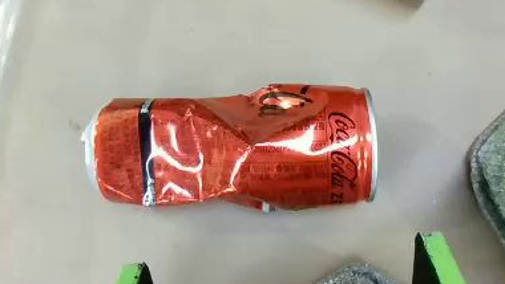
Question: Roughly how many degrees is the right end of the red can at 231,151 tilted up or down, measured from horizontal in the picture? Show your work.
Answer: Ends: right 376,146; left 86,155
Result: 2° up.

